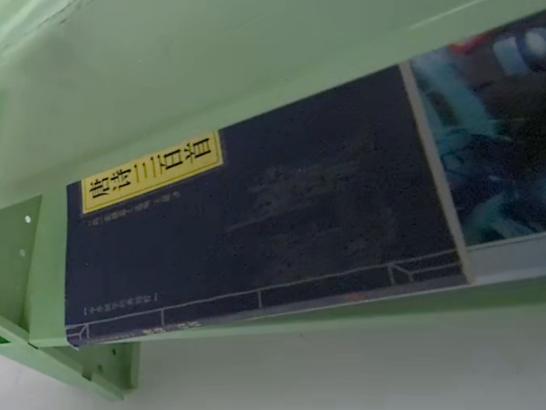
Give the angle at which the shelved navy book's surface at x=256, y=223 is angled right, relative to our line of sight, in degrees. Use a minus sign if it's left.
-30
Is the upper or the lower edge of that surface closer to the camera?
the lower edge
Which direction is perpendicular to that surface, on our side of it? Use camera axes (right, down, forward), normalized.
(-0.44, -0.43, -0.79)
